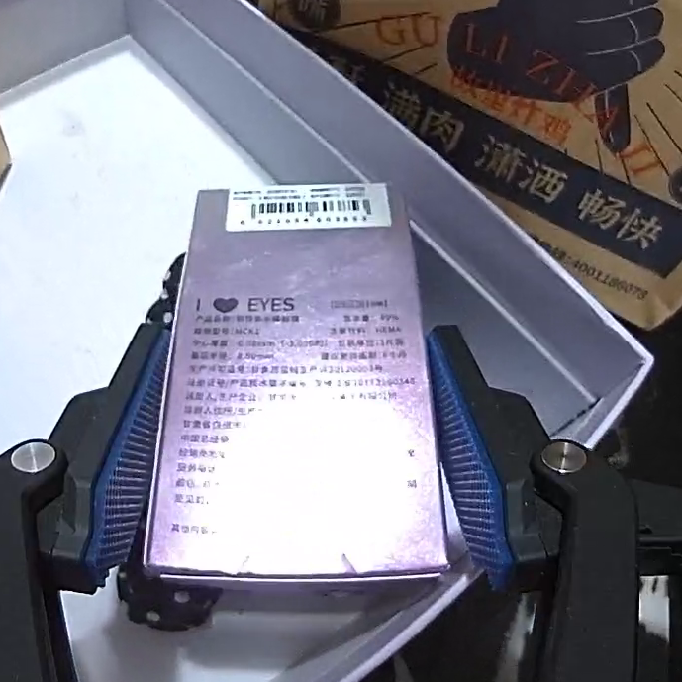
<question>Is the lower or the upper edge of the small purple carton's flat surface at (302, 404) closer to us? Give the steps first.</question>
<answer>Normal (right, down, forward): x=0.03, y=-0.48, z=-0.87
Result: The lower edge.</answer>
